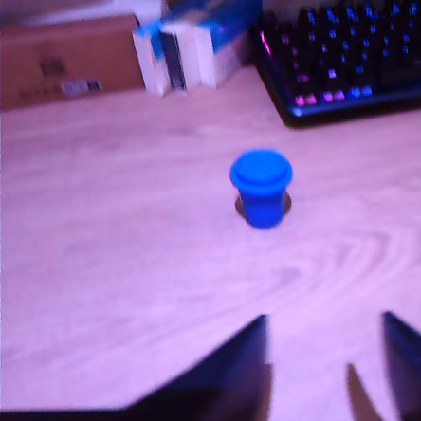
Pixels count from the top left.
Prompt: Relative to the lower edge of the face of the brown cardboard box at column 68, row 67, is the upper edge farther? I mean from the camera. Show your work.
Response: Normal (right, down, forward): [0.23, 0.66, -0.71]
Result: no

